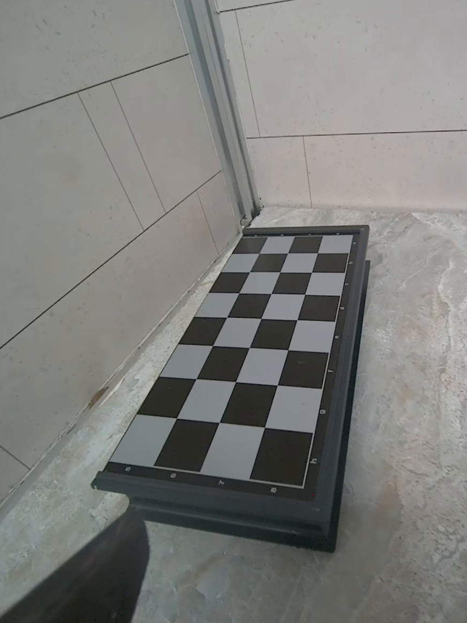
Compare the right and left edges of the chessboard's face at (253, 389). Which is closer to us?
Right

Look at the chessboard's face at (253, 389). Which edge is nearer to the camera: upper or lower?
Lower

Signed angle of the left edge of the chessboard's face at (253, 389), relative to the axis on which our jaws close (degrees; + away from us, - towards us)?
7

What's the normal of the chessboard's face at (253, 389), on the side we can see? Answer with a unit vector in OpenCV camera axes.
x=-0.29, y=-0.74, z=-0.60

